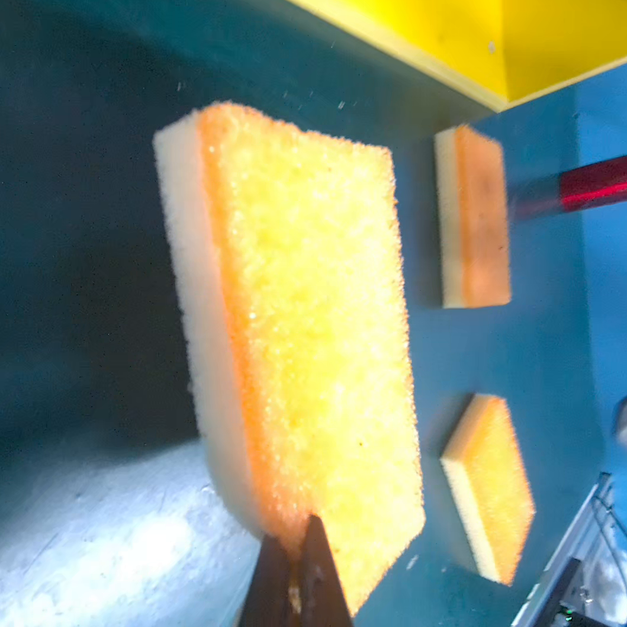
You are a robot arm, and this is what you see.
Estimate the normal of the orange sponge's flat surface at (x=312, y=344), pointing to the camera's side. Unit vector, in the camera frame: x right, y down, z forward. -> [0.73, -0.08, -0.67]
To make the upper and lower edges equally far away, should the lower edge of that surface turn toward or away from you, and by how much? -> Turn it away from me by 3°.
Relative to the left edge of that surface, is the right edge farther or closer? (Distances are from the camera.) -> Farther.
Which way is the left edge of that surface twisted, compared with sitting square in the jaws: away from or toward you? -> Toward.
